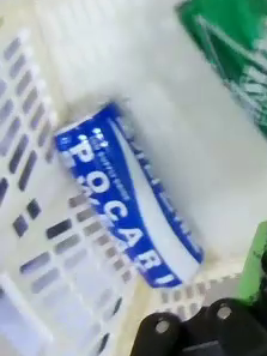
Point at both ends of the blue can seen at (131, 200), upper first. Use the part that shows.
(86, 114) and (184, 283)
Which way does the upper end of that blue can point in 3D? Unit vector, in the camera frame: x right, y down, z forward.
[-0.46, -0.82, -0.33]
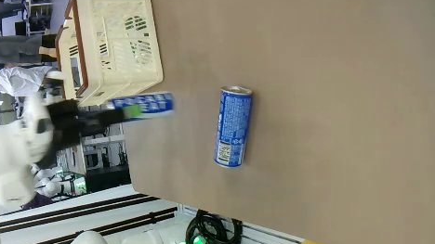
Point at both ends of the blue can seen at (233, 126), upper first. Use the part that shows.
(238, 86) and (227, 167)
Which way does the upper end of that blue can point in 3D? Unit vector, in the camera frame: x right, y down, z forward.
[0.12, -0.95, -0.30]
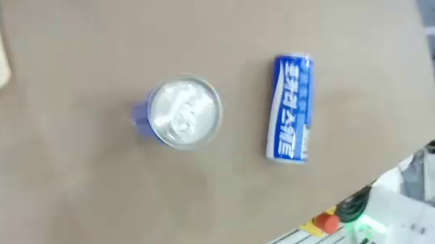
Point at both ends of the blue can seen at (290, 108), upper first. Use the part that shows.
(293, 53) and (285, 162)
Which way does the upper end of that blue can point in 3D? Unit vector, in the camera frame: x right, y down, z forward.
[0.09, -1.00, 0.04]
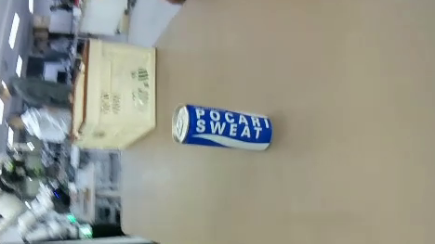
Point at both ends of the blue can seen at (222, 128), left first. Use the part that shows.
(172, 121) and (271, 136)
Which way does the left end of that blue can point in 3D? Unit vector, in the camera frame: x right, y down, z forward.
[-0.87, -0.14, -0.48]
